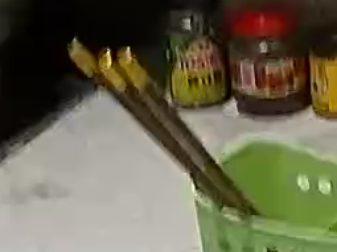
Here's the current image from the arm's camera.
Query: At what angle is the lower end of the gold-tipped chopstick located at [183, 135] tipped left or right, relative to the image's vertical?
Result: 40 degrees right
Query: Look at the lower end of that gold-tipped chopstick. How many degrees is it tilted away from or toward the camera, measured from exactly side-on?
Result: 39 degrees away
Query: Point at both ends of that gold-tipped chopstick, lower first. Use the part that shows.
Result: [251, 215] and [117, 53]
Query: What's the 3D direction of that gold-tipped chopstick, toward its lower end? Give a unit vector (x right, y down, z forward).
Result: (0.51, 0.61, 0.60)
